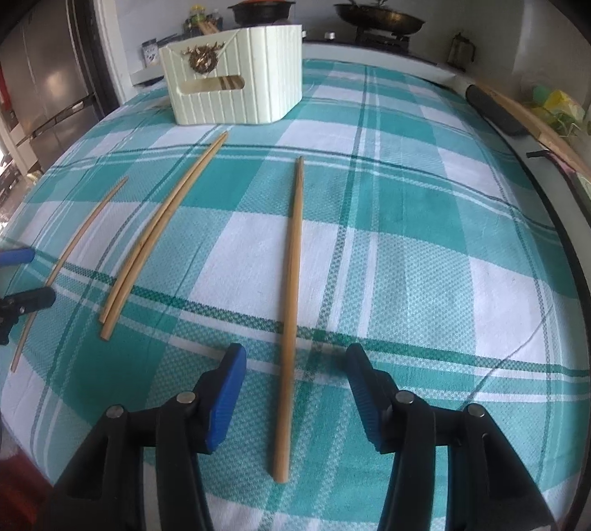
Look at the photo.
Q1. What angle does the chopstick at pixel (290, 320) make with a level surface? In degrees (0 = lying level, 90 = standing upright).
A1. 0°

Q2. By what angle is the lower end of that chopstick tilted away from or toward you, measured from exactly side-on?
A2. toward me by 34°

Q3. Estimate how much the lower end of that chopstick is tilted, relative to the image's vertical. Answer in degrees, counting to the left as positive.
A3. 4

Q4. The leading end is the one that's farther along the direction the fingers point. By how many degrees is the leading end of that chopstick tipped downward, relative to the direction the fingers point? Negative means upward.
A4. -45

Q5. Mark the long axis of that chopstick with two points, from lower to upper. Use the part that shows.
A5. (280, 483) and (301, 156)

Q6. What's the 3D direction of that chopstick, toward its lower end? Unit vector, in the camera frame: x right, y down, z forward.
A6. x=-0.05, y=0.83, z=-0.56

